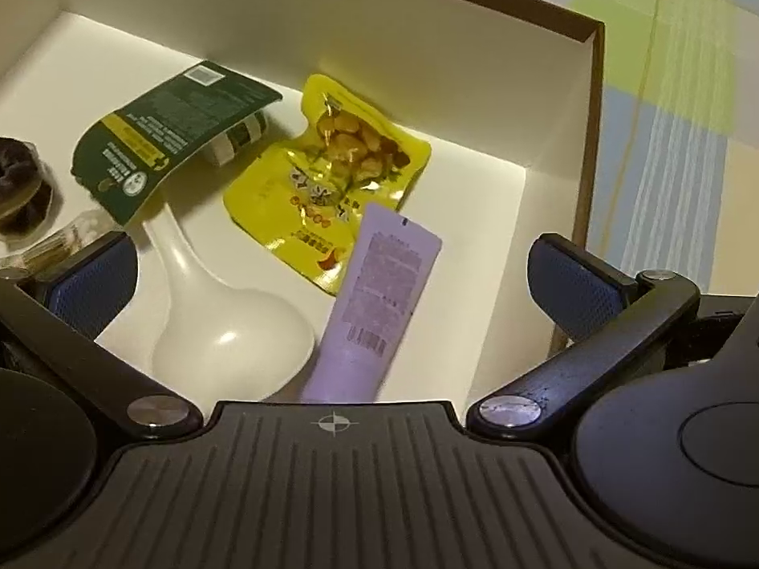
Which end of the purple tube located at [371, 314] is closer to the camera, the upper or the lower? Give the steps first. Ends: upper [406, 213]; lower [334, 413]
Axis, lower to upper (right, down, forward): [0.28, -0.82, 0.50]
Result: lower
